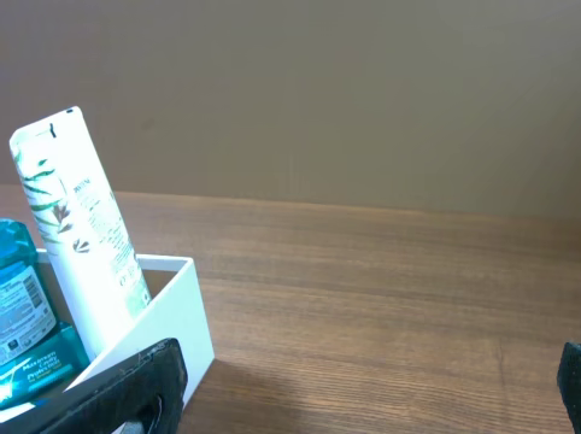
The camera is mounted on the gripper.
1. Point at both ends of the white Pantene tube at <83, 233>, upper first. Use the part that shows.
<41, 109> and <121, 347>
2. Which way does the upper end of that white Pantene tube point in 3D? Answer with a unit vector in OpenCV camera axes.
[-0.12, -0.94, -0.33]
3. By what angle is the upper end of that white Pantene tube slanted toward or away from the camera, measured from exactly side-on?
Toward by 18°.
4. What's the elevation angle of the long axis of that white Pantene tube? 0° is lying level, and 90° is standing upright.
84°.
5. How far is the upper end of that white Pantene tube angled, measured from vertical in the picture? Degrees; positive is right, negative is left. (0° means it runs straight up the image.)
-18
